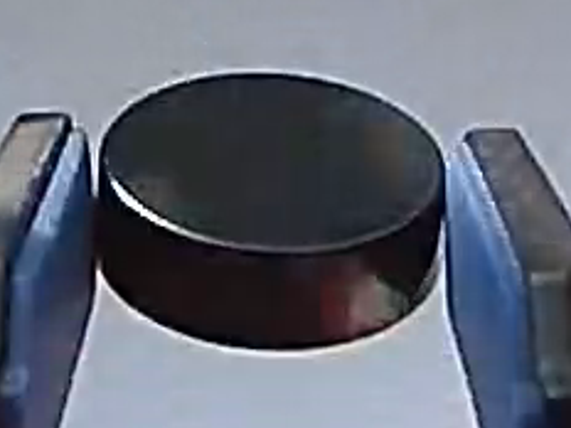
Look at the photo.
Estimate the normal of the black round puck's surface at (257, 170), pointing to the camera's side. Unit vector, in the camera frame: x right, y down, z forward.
(0.03, -0.80, -0.60)
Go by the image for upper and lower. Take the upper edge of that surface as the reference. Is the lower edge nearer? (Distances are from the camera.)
Yes.
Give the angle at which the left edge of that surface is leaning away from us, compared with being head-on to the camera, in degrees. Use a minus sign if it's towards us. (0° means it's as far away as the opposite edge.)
-2
